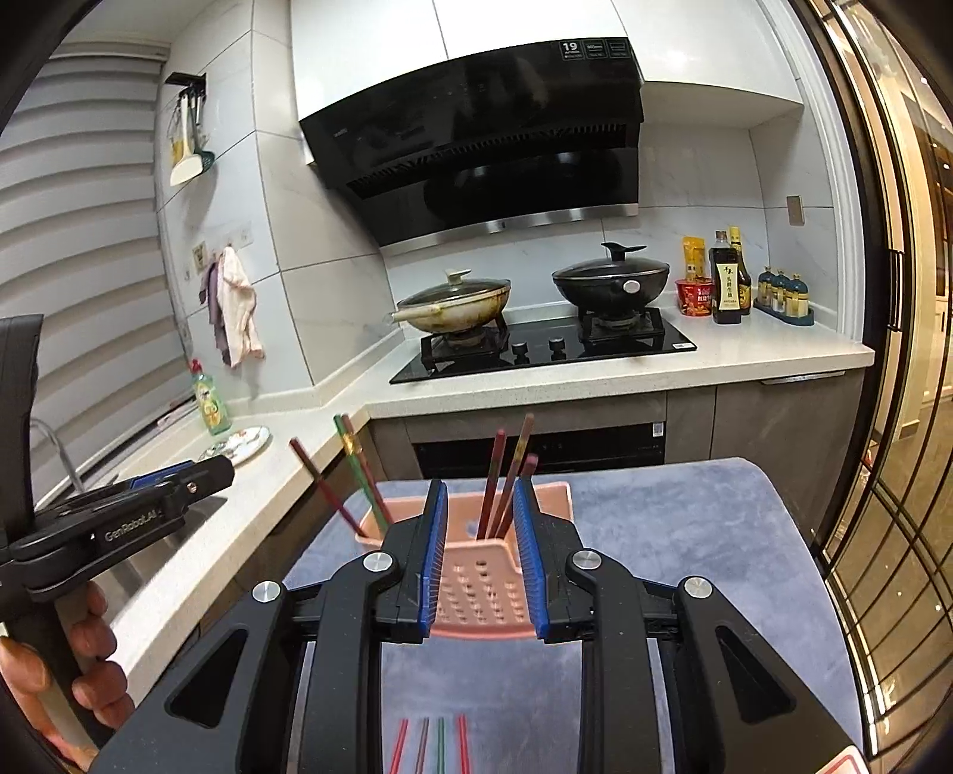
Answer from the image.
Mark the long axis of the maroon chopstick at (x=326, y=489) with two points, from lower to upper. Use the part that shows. (x=364, y=538) and (x=290, y=439)
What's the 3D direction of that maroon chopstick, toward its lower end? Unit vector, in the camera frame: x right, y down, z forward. x=0.39, y=0.85, z=0.36
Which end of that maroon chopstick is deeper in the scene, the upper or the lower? lower
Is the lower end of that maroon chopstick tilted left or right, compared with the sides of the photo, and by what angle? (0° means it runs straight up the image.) right by 37 degrees
